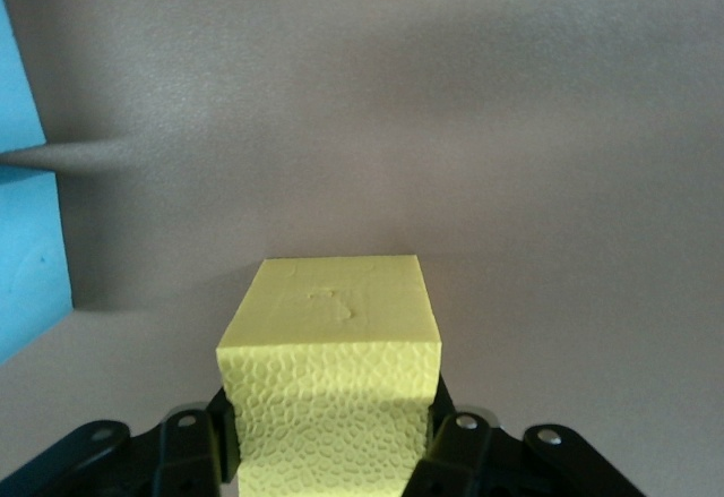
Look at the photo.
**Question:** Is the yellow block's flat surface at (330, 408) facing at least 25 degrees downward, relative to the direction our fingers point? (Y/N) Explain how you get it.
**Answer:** Normal (right, down, forward): [0.02, 0.36, -0.93]
Fingers: [0.01, -0.13, 0.99]
Result: N

